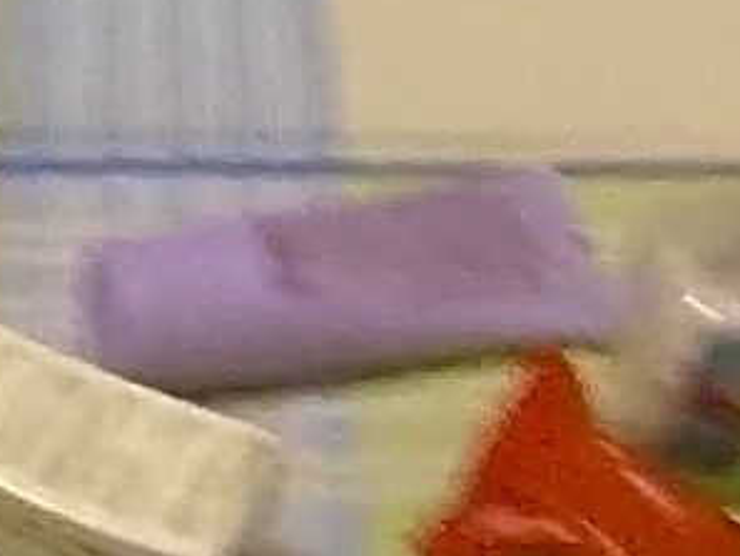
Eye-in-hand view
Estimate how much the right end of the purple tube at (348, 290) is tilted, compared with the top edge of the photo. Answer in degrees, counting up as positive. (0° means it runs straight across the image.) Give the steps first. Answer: Ends: right (615, 237); left (77, 340)
Result: 11
